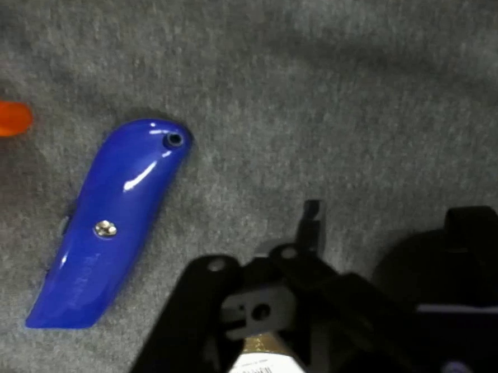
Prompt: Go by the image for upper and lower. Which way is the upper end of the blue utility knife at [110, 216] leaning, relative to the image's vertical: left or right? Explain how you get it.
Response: Ends: upper [159, 115]; lower [54, 332]
Result: right

